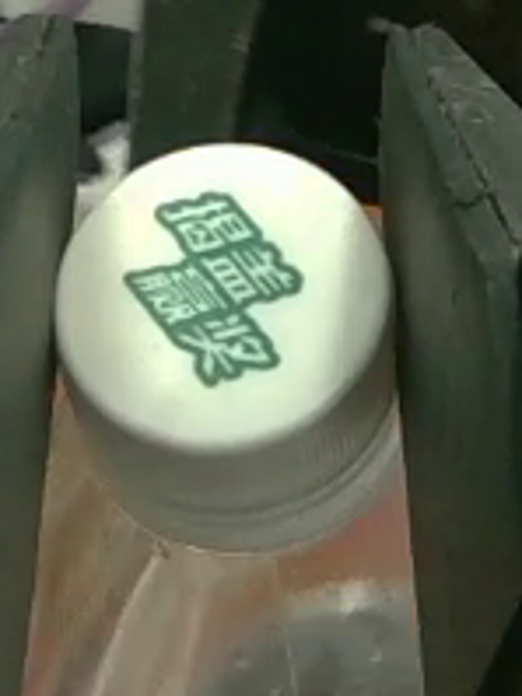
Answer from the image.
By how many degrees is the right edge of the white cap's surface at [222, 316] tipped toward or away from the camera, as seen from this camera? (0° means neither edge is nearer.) Toward by 6°.
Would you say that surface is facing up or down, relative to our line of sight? Up.
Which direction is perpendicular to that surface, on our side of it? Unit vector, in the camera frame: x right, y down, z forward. x=-0.07, y=-0.39, z=-0.92
